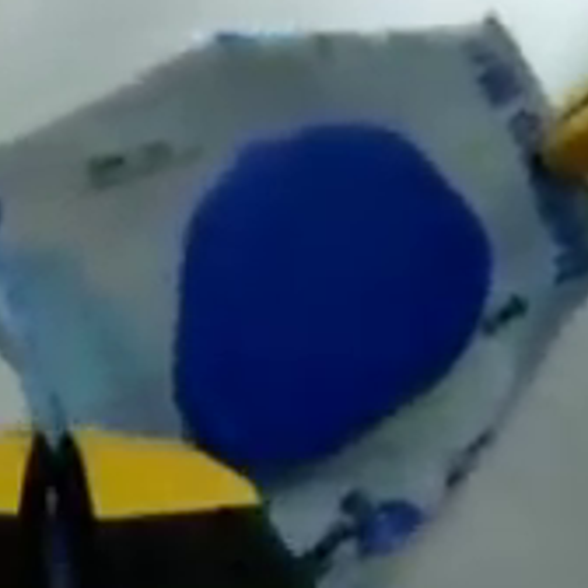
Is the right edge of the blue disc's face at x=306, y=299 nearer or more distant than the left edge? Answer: More distant
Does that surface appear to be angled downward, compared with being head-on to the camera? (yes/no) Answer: No
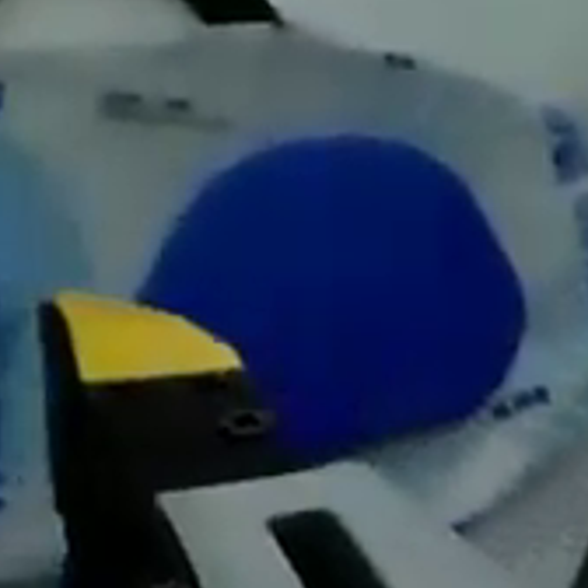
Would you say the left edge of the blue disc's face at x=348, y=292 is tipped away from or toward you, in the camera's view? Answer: Toward me
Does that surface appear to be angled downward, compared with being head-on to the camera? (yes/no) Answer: No
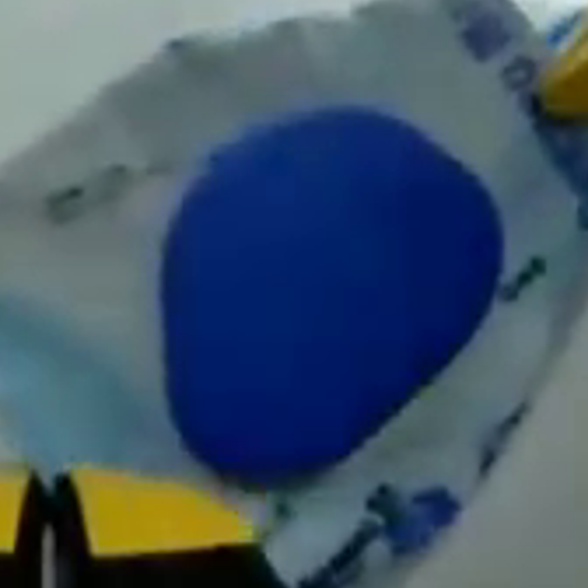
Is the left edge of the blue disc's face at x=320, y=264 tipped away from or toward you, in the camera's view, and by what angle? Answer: Toward me by 33 degrees
